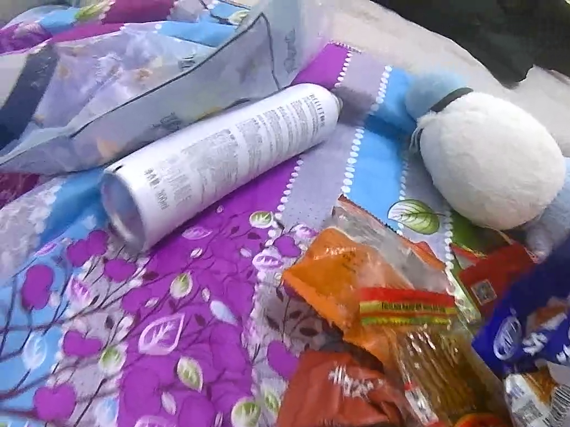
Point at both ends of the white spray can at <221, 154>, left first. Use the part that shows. <110, 222> and <341, 101>
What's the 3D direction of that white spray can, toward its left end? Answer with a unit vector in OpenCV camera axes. (-0.63, 0.43, -0.64)
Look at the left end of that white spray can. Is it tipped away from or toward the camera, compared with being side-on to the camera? toward the camera
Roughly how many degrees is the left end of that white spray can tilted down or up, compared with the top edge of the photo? down by 28 degrees
